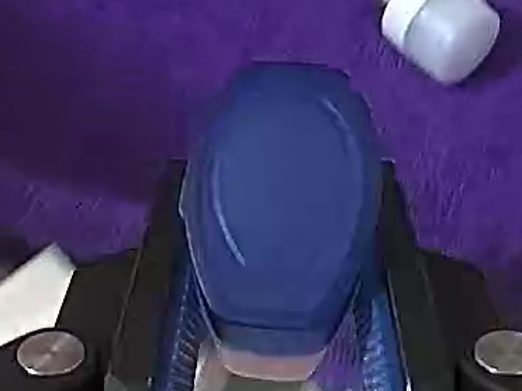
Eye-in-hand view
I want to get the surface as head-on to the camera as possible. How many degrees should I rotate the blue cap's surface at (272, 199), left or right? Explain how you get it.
Normal (right, down, forward): x=-0.04, y=-0.42, z=-0.91
Result: turn it 2° right

